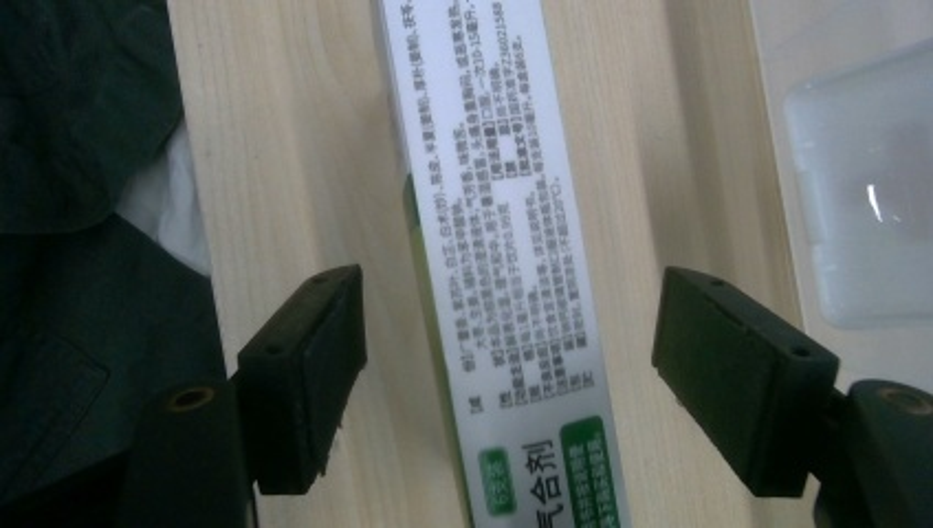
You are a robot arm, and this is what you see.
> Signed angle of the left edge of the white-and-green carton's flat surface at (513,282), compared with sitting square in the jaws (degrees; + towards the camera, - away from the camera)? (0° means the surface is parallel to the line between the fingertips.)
7
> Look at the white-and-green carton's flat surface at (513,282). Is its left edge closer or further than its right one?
Closer.
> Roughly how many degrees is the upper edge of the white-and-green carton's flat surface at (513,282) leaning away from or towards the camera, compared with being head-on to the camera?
Towards the camera by 2°.
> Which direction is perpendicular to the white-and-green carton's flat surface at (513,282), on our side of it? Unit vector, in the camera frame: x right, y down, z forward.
[0.13, 0.00, -0.99]
